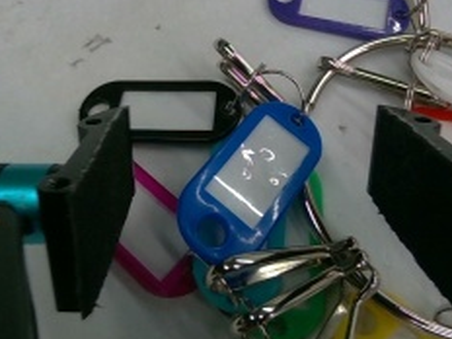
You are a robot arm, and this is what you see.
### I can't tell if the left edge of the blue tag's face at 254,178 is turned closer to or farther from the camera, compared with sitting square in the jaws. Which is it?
Closer.

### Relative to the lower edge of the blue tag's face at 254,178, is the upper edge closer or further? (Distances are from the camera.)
Further.

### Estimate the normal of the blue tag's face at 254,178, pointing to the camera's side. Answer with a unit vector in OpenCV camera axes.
(0.26, -0.37, -0.89)

